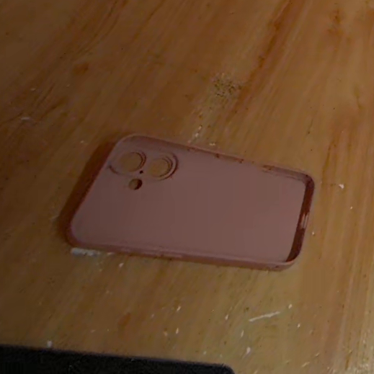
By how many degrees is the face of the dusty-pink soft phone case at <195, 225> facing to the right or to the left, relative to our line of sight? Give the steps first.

Normal (right, down, forward): (0.27, -0.42, -0.87)
Result: 18 degrees right

